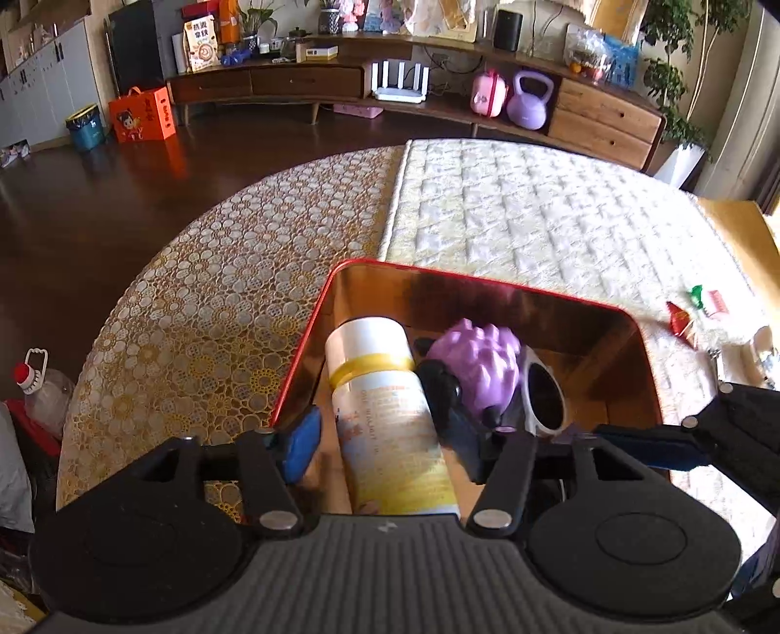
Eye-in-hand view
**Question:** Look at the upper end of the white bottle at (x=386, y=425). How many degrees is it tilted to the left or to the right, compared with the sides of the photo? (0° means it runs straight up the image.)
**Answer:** 16° left

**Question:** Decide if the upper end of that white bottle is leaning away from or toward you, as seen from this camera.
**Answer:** away

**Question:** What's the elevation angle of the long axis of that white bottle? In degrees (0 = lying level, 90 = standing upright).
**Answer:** 5°

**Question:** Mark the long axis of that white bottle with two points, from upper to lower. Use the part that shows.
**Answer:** (x=357, y=318) and (x=416, y=530)

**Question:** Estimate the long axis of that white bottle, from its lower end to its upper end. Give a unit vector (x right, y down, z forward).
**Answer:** (-0.24, -0.70, 0.67)

